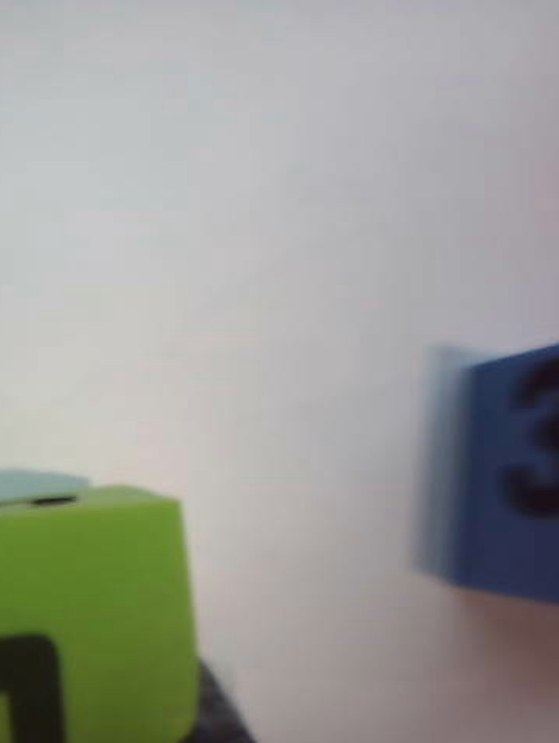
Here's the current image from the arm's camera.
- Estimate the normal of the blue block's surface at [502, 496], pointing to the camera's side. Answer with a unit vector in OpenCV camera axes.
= [-0.92, -0.11, -0.37]
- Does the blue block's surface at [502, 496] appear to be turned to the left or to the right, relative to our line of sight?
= left
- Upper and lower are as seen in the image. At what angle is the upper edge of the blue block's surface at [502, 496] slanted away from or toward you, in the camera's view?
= 5 degrees away
